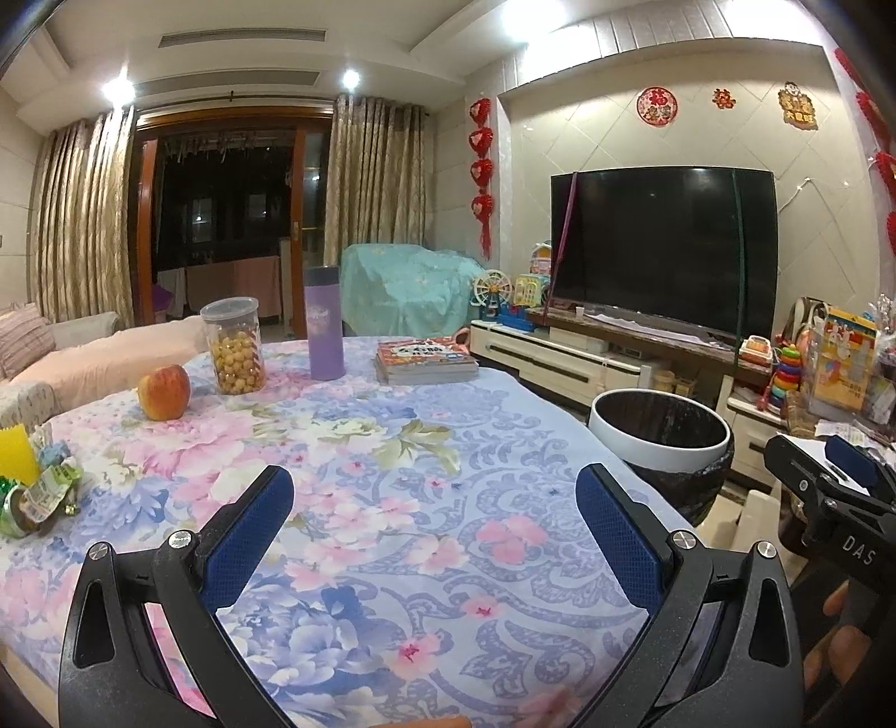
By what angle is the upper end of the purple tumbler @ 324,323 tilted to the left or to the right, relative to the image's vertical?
Left by 4 deg
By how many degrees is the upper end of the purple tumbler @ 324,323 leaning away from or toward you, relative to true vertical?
Away by 1 deg
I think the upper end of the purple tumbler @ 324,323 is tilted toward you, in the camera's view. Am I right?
Yes
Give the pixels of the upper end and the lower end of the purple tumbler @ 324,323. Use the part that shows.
320,266 and 329,380
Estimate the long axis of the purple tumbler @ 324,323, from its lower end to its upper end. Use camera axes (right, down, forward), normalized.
[0.00, -0.96, -0.28]
